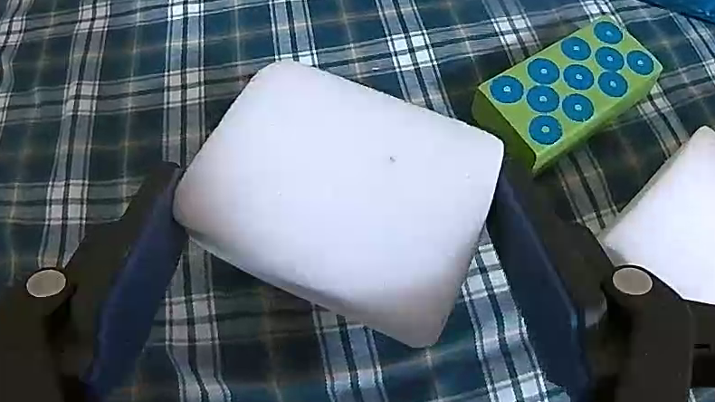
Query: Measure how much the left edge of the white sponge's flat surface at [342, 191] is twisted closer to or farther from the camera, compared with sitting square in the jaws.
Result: 3 degrees farther from the camera
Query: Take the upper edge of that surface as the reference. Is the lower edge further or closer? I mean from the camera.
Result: closer
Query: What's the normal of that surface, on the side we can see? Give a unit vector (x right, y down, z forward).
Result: x=-0.02, y=-0.39, z=-0.92
